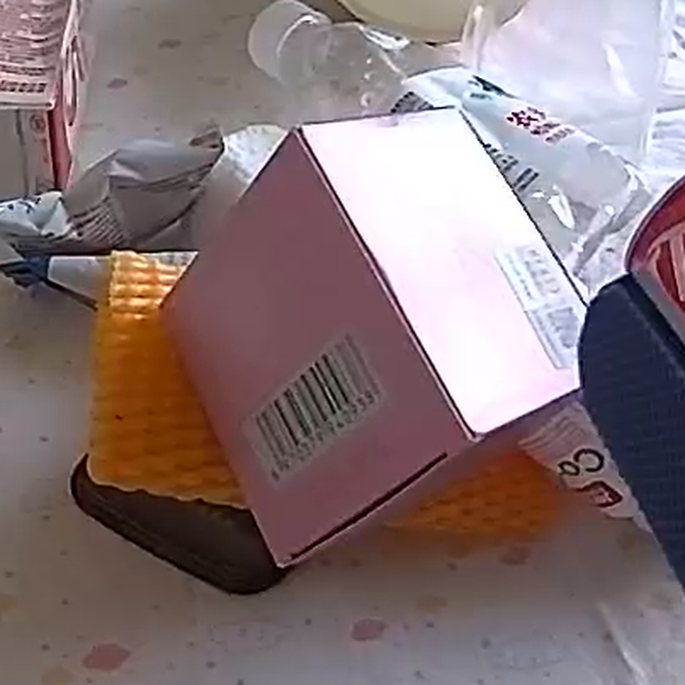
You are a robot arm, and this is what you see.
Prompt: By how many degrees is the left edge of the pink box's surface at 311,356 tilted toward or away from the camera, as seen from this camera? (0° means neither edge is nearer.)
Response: 50 degrees away from the camera

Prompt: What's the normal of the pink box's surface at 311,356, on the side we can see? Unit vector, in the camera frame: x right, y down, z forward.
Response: [-0.73, 0.21, -0.65]

